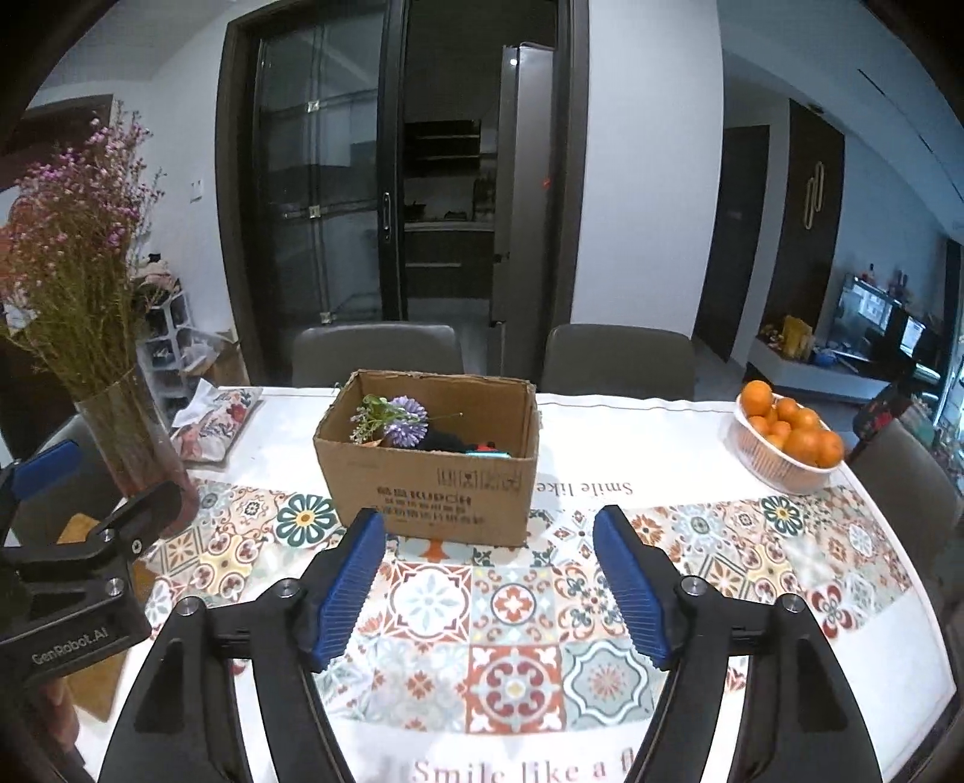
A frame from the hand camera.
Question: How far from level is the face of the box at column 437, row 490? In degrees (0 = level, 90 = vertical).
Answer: 88°

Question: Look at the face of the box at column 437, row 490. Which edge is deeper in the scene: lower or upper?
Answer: the lower edge

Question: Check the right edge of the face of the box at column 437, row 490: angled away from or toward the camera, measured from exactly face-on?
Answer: toward the camera

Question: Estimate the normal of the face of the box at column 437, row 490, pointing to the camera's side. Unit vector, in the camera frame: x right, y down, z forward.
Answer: [-0.10, 0.54, -0.84]

